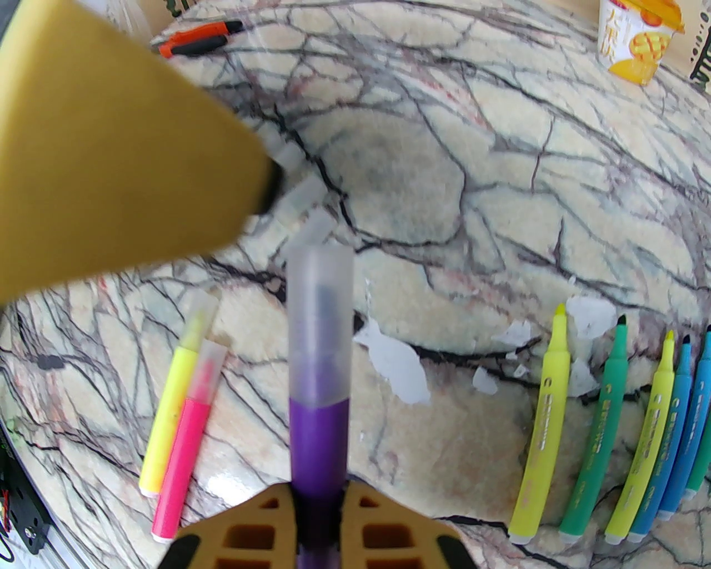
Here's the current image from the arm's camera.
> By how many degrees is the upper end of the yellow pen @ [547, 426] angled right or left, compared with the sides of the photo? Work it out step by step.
Ends: upper [558, 304]; lower [517, 544]
Result: right by 10°
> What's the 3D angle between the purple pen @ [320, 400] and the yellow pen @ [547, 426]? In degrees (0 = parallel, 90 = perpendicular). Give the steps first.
Ends: upper [325, 244]; lower [314, 549]
Axis, lower to upper (right, down, forward): (0.03, -1.00, -0.02)
Other ends: upper [558, 304]; lower [517, 544]
Other axis, lower to upper: (0.19, -0.92, 0.33)
Result: 23°
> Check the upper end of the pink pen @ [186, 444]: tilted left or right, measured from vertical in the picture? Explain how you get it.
Ends: upper [217, 343]; lower [161, 542]
Result: right
